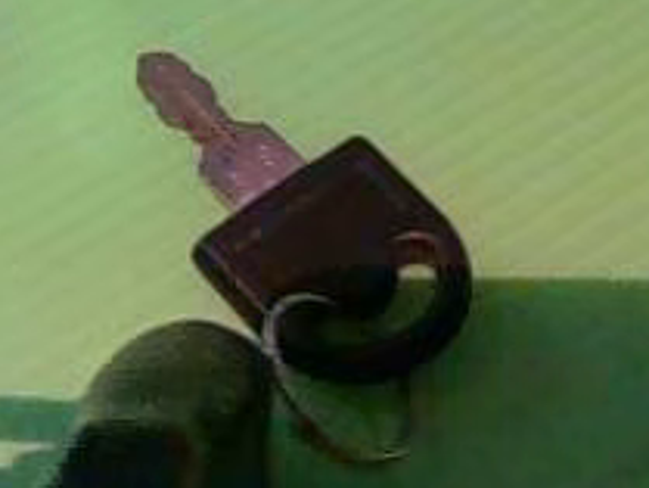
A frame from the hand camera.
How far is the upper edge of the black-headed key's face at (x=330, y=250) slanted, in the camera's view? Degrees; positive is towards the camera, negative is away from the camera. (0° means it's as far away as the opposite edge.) -28
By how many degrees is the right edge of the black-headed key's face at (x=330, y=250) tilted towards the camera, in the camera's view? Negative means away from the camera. 2
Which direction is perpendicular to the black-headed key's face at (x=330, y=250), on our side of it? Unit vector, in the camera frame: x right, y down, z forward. x=-0.03, y=-0.48, z=-0.88
